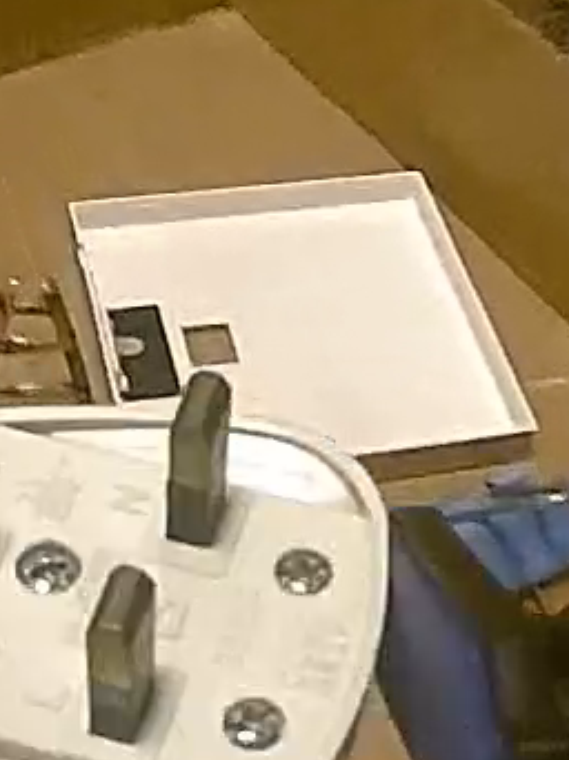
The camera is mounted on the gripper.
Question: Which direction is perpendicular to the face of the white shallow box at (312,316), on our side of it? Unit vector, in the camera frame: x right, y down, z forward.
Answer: [0.10, -0.67, -0.74]

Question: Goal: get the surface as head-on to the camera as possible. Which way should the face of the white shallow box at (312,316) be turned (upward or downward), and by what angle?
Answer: Turn it down by 44 degrees.

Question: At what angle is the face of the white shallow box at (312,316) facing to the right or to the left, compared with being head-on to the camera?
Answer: Right by 9 degrees.

